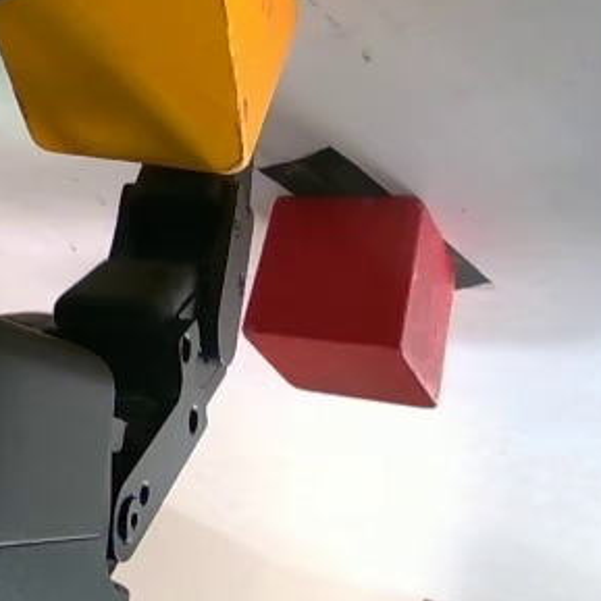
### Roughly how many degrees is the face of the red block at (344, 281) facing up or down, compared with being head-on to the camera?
28 degrees up

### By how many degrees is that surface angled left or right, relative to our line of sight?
17 degrees left

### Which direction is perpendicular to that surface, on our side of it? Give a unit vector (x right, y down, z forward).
(-0.31, -0.44, -0.85)

